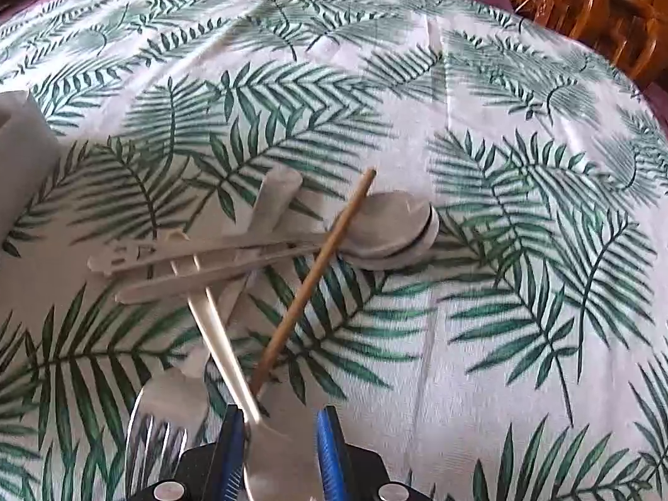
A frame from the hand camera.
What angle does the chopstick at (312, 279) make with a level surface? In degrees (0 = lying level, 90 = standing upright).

4°

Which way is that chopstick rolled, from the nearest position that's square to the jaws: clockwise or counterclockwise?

CW

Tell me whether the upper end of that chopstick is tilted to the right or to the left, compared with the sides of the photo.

Right

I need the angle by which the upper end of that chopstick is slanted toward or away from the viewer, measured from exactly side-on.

26° away

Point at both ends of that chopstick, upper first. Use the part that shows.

(373, 168) and (250, 392)

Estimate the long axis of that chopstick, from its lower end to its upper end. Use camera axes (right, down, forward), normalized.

x=0.42, y=-0.77, z=0.47

